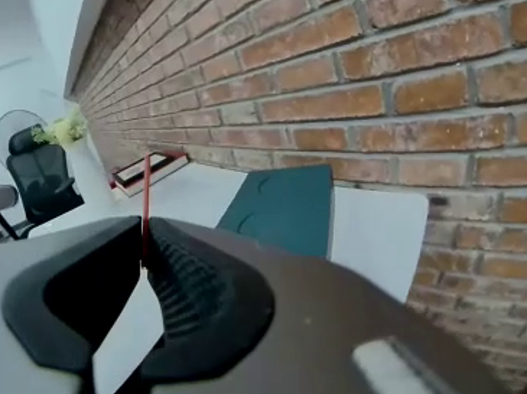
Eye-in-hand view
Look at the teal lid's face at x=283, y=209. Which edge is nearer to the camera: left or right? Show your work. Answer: Normal (right, down, forward): (-0.21, -0.80, -0.57)
Result: Right
